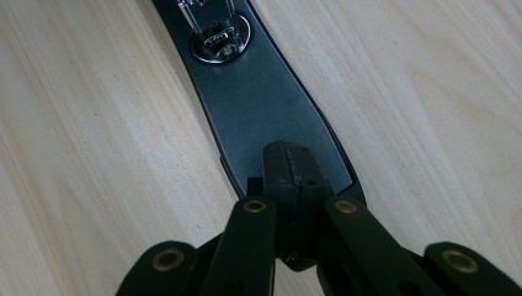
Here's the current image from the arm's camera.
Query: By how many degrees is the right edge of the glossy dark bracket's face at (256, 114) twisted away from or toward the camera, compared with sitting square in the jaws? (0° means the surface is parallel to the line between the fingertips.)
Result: 4° toward
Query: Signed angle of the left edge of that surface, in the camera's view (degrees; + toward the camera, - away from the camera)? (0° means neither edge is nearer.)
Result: -5
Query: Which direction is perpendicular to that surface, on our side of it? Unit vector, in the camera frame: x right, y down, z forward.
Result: [-0.06, -0.07, -1.00]
